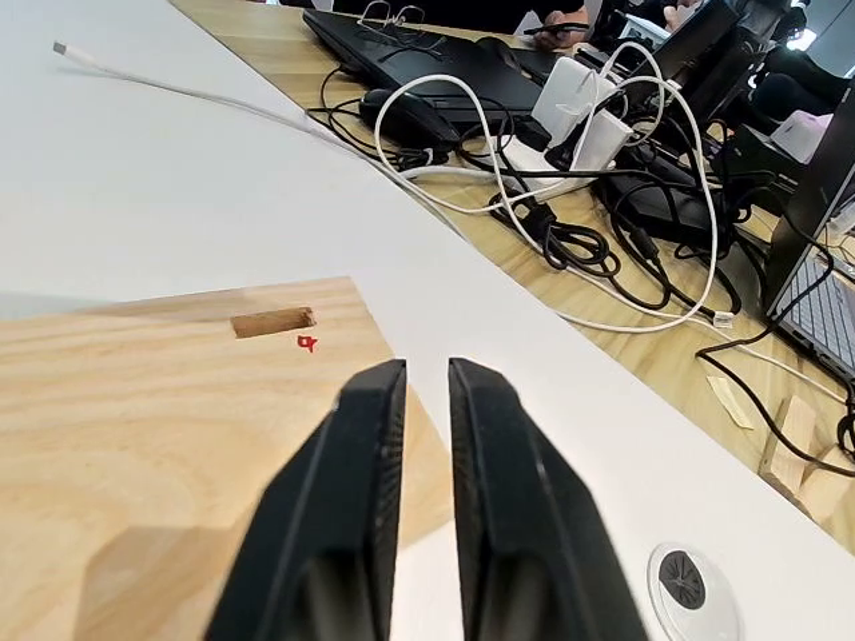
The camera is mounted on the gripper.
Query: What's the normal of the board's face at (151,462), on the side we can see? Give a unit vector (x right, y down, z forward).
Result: [0.34, -0.62, -0.70]
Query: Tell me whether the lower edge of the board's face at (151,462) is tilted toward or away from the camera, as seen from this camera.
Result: Toward
